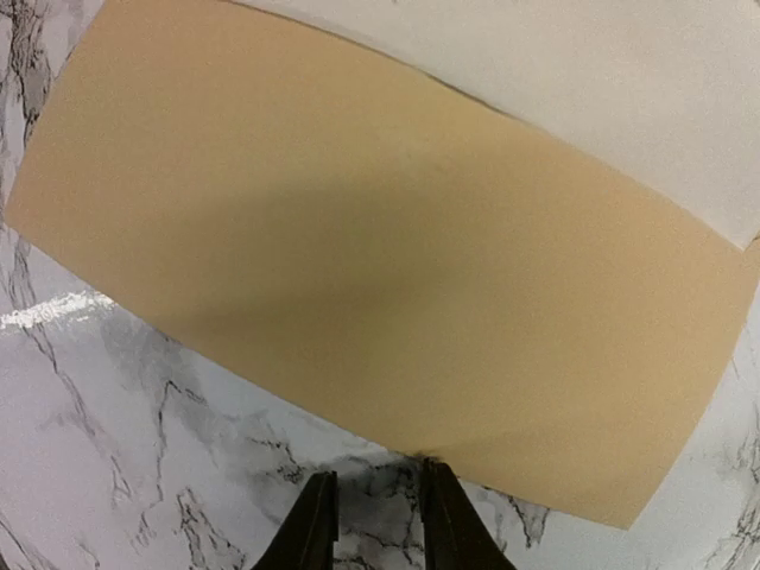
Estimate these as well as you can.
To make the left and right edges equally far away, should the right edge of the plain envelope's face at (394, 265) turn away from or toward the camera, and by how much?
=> Turn it 4° toward the camera
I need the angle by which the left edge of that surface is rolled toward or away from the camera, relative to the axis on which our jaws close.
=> 0°
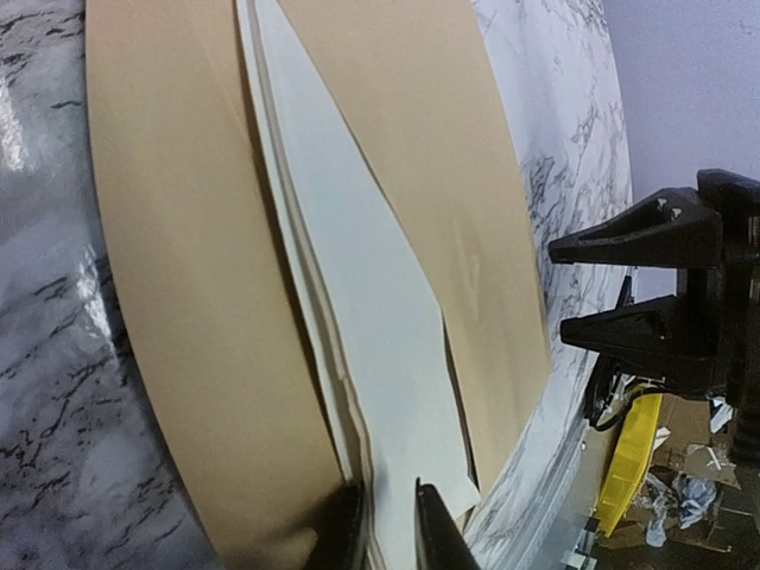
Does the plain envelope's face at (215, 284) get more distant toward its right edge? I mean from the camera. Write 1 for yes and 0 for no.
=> 1
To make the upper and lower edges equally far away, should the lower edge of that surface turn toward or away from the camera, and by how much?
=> Turn it 5° toward the camera
